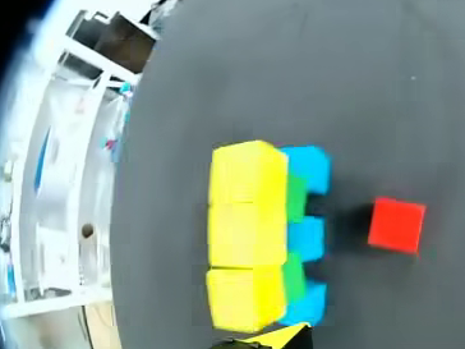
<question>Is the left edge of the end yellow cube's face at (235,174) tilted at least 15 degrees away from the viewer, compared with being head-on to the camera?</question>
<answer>yes</answer>
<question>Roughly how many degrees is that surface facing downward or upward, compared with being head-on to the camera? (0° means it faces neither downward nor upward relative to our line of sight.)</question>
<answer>up by 14 degrees</answer>
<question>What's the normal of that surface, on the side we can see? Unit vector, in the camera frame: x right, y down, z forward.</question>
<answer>[-0.62, -0.19, -0.76]</answer>
